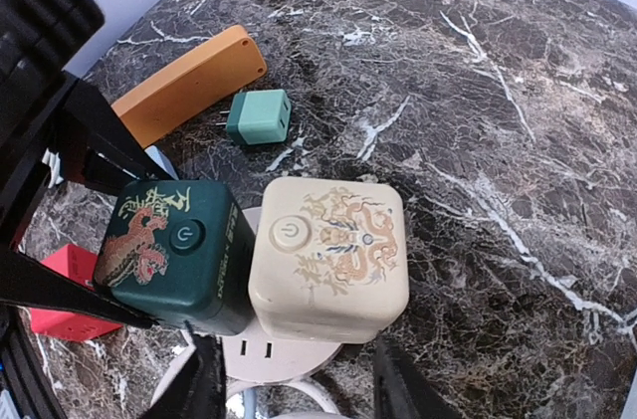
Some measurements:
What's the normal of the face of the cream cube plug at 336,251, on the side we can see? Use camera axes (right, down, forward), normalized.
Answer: (0.05, -0.51, -0.86)
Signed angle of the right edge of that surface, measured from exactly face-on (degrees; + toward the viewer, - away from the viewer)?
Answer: -6
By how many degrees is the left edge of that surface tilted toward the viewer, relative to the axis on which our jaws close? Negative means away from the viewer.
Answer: 2
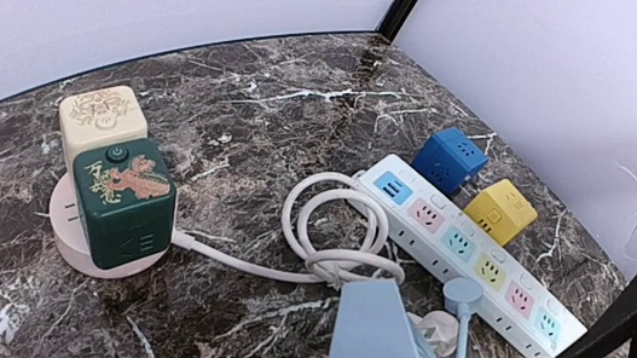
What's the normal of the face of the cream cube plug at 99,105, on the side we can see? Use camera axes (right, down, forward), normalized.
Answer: (0.34, -0.67, -0.66)
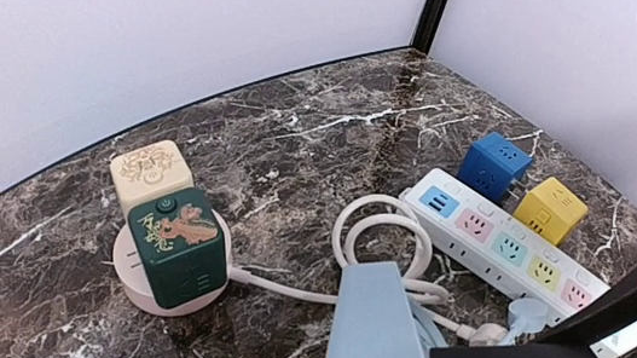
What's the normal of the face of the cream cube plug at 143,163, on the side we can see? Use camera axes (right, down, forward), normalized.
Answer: (0.12, -0.74, -0.67)
